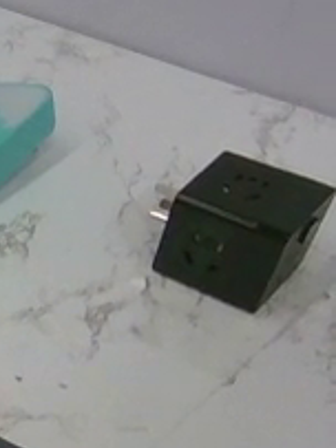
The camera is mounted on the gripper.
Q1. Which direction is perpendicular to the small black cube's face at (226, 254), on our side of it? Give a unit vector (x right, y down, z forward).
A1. [-0.40, 0.50, -0.77]

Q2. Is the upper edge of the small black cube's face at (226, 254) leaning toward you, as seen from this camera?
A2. Yes

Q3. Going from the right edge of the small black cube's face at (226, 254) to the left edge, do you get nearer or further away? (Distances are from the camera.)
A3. Further away

